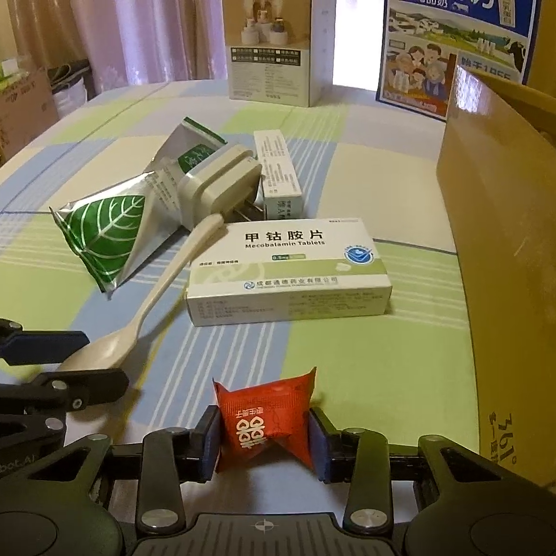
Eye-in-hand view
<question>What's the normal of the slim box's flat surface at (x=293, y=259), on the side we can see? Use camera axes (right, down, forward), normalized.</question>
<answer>(0.00, -0.72, -0.70)</answer>
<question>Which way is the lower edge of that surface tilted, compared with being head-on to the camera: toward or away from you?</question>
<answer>toward me</answer>
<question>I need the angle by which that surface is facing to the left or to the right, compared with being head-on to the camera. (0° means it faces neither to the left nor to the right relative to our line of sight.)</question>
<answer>to the right by 3°</answer>
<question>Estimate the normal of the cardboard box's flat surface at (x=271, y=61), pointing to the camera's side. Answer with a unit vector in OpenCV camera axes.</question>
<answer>(-0.39, 0.65, -0.65)</answer>
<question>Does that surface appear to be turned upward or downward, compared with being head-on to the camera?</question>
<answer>downward</answer>
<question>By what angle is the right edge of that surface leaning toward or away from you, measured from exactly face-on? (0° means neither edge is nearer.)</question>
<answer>toward me by 24°</answer>
